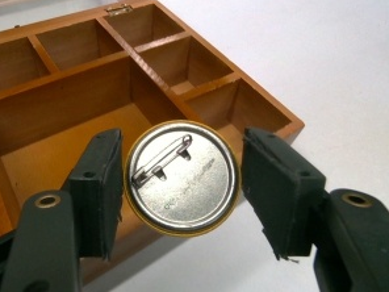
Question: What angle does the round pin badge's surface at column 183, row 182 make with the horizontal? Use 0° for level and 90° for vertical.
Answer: 19°

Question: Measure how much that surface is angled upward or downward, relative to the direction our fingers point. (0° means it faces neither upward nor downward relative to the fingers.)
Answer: up by 36°

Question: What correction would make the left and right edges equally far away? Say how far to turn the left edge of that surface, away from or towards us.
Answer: turn it away from us by 7°

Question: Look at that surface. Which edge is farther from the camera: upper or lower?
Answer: upper

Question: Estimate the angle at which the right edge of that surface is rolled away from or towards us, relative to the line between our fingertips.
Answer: away by 1°

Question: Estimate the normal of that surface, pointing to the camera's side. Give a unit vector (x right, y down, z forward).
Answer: (0.16, -0.27, -0.95)

